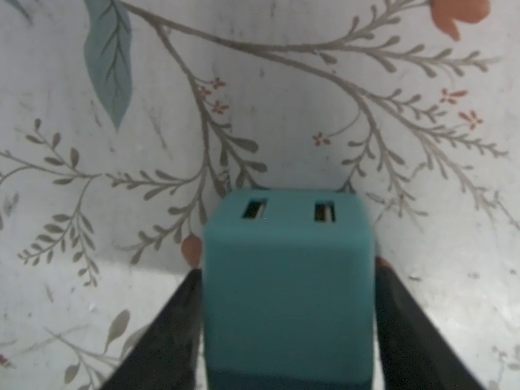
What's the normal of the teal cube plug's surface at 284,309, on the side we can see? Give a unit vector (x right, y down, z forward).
x=-0.16, y=0.29, z=-0.94

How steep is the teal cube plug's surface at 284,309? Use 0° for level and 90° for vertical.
7 degrees

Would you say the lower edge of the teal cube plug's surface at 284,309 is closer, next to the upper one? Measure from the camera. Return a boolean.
false

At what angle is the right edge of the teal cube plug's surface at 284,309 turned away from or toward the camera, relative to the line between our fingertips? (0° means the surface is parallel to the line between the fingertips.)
toward the camera by 5 degrees

